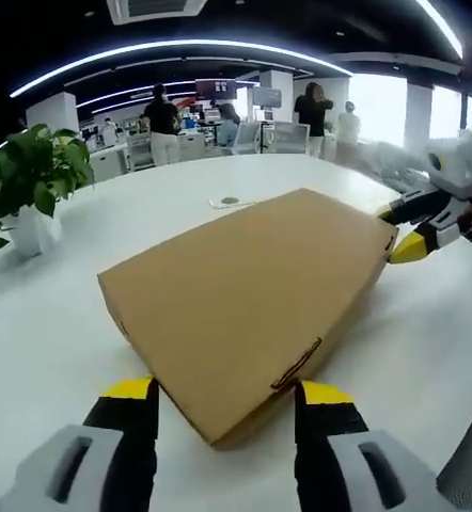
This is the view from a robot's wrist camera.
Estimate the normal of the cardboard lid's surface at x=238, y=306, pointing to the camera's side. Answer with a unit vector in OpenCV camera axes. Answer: x=0.01, y=-0.80, z=-0.60
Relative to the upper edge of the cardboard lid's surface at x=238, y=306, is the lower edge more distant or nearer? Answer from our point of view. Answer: Nearer.
